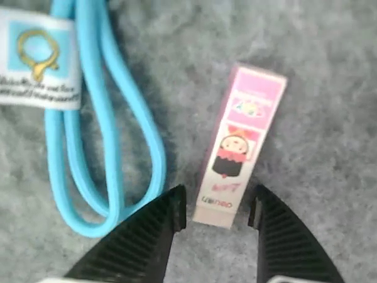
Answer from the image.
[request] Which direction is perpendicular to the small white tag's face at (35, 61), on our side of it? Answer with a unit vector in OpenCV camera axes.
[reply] x=0.04, y=0.35, z=-0.94
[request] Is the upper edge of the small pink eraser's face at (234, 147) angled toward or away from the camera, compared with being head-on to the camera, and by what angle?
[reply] toward by 23 degrees
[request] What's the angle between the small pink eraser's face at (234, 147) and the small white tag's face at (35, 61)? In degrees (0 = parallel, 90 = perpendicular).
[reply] 5 degrees
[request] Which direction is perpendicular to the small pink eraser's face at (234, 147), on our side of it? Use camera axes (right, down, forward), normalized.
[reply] x=-0.05, y=0.37, z=-0.93
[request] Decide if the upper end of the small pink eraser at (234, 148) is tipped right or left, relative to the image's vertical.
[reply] right
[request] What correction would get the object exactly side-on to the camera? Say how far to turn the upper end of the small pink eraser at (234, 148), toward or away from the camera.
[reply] turn it away from the camera by 22 degrees
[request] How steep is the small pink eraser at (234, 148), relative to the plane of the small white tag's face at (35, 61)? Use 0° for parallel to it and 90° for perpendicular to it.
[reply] 3 degrees
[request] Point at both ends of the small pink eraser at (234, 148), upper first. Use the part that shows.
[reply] (263, 69) and (206, 225)
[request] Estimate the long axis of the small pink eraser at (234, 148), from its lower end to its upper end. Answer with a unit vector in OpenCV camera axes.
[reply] x=0.26, y=-0.89, z=-0.37
